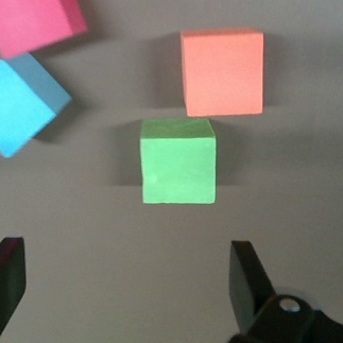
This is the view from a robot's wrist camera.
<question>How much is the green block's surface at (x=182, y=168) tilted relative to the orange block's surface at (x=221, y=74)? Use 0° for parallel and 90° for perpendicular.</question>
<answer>2 degrees</answer>
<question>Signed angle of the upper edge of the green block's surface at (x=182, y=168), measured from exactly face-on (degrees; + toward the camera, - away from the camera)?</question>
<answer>22</answer>
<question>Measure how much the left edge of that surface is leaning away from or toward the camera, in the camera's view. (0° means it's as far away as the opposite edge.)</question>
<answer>4 degrees toward</answer>
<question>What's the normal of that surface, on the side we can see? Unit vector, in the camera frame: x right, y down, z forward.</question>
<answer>(0.03, 0.39, -0.92)</answer>
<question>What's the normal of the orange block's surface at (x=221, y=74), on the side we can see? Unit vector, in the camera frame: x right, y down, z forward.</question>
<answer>(0.03, 0.42, -0.91)</answer>
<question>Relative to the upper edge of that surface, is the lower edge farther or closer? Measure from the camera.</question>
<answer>farther</answer>
